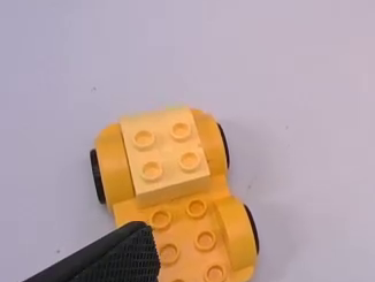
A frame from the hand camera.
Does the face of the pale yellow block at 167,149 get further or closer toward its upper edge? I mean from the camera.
further
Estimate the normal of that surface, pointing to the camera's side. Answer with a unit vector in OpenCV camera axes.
(0.04, -0.40, -0.91)
